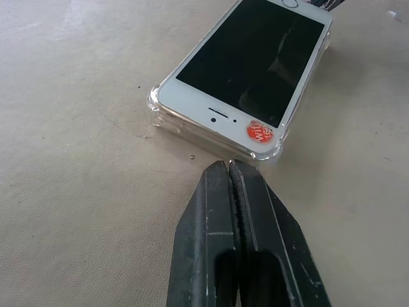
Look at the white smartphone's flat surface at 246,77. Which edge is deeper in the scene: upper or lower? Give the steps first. Normal (right, down, forward): (0.10, -0.45, -0.89)
Result: Upper.
